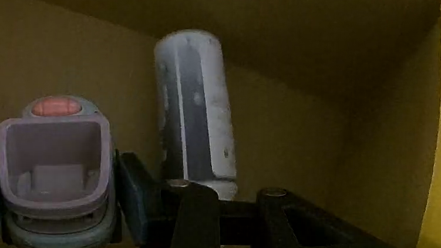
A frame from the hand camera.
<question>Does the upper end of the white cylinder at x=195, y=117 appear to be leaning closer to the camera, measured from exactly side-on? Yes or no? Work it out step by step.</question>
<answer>Ends: upper x=181, y=30; lower x=206, y=203
Axis, lower to upper (right, down, forward): [-0.16, -0.95, 0.28]
Result: no</answer>
